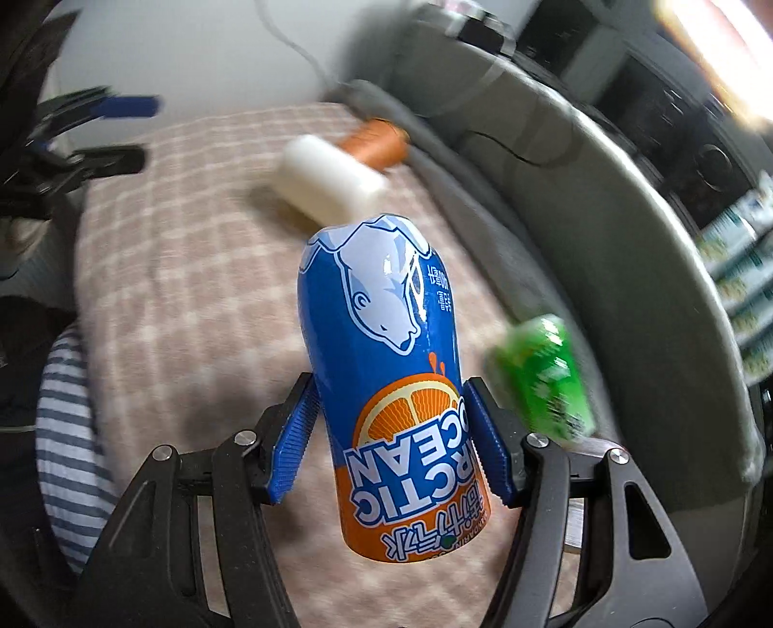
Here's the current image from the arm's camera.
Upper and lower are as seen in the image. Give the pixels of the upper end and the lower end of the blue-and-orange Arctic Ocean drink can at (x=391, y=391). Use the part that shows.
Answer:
(x=362, y=218) and (x=422, y=559)
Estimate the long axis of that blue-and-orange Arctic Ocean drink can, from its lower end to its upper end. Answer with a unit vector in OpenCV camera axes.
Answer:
x=-0.17, y=-0.95, z=0.25
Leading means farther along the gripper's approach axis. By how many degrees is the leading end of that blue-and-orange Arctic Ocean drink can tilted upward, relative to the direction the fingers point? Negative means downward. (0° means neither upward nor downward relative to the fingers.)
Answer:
59
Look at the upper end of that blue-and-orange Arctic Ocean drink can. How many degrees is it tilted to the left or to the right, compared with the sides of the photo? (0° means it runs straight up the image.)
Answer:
Left by 10°
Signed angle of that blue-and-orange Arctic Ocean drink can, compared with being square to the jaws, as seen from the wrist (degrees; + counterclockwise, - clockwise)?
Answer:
12
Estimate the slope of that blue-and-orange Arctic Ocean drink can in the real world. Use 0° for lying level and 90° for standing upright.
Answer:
10°
